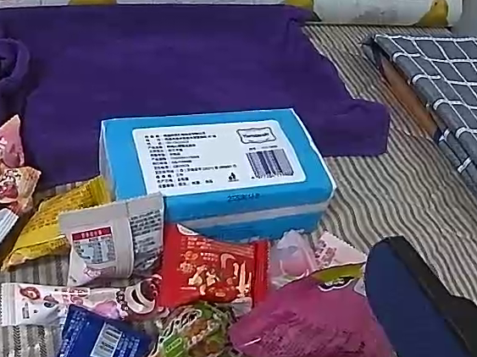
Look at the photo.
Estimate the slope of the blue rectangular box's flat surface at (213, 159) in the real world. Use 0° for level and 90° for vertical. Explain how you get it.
Normal (right, down, forward): x=0.21, y=-0.65, z=-0.73
Up: x=0.22, y=-0.67, z=-0.71
Result: 1 deg
